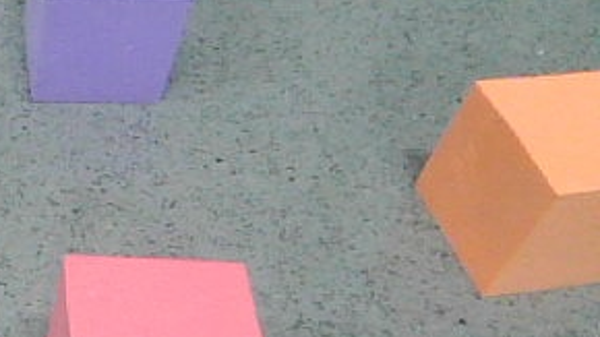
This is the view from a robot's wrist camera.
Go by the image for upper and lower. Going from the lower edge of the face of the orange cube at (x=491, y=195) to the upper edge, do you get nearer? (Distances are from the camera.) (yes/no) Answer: yes
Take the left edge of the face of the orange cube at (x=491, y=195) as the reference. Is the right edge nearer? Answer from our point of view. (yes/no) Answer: yes
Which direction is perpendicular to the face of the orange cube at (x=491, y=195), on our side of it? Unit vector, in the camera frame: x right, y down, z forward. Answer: [-0.88, 0.10, -0.46]
